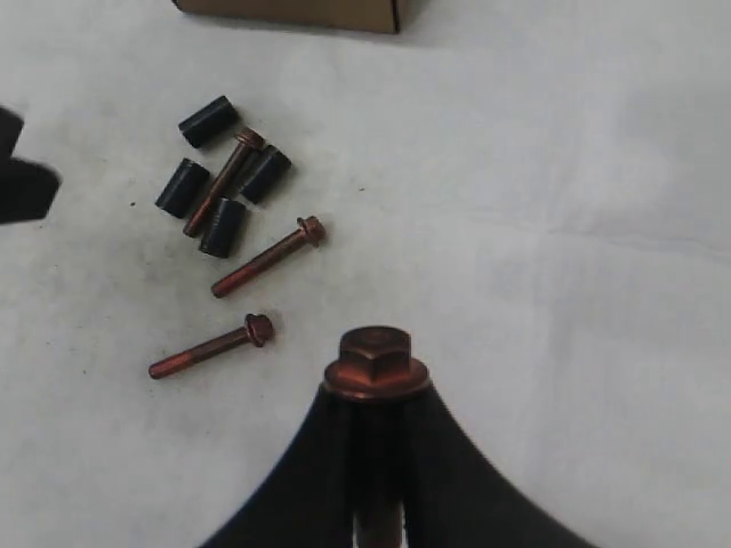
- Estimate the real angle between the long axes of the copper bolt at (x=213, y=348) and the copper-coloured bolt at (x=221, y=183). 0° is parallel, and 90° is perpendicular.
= 34 deg.
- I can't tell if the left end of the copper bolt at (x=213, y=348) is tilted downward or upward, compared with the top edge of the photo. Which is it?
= Downward.
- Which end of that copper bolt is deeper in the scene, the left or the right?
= The left end.
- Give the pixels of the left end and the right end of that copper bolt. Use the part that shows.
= (x=149, y=375) and (x=271, y=323)
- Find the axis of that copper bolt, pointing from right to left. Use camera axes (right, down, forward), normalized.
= x=-0.91, y=0.39, z=0.14
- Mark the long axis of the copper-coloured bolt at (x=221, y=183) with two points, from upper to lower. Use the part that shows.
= (x=256, y=132) and (x=187, y=235)
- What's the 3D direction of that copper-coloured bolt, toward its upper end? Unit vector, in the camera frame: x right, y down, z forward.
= x=0.55, y=-0.83, z=-0.02
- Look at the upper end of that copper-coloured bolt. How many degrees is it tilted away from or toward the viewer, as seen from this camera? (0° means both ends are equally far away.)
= Toward the viewer by 2 deg.
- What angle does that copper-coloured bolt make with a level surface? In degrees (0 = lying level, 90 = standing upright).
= 4 deg.
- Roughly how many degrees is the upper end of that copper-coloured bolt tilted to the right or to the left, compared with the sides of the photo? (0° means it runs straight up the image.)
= To the right by 34 deg.
